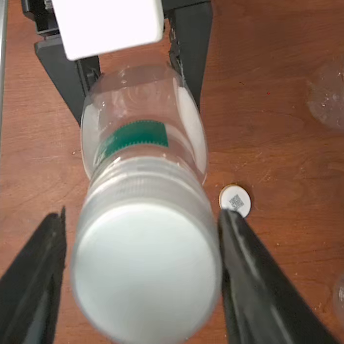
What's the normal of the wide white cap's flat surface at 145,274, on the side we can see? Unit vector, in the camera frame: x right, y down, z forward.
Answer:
[0.10, 0.40, -0.91]
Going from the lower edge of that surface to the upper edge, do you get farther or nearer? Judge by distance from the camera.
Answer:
Nearer
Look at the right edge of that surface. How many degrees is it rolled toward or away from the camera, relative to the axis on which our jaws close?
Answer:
2° away from the camera
